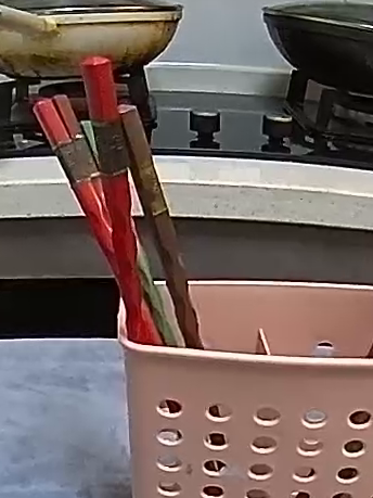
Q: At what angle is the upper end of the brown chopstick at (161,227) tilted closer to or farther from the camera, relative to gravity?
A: Closer by 7°.
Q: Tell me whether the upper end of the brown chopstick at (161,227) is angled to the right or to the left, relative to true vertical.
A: Left.
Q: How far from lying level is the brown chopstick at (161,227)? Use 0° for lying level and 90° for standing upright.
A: 76°.
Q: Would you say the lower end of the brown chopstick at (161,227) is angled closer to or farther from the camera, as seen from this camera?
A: Farther.
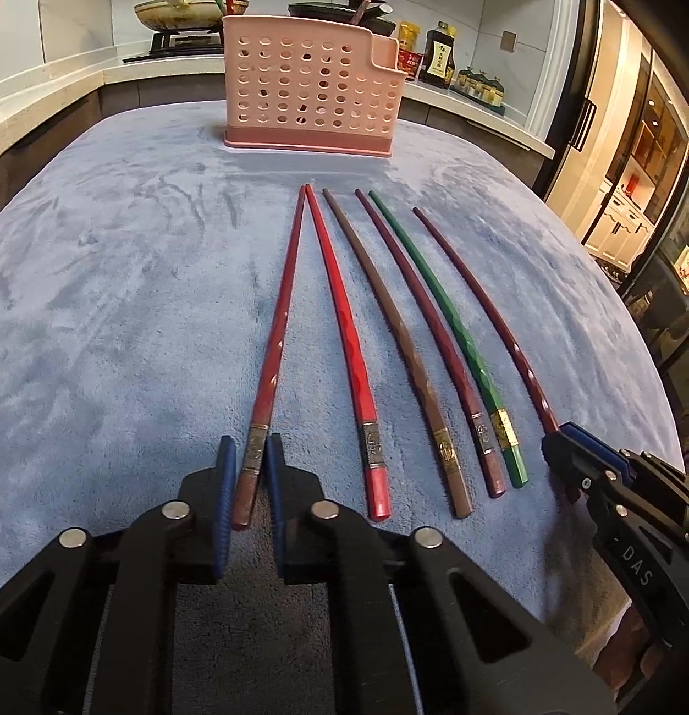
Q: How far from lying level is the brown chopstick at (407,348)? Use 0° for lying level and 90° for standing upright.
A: 1°.
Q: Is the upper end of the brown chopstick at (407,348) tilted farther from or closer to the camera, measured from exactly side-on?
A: Farther.
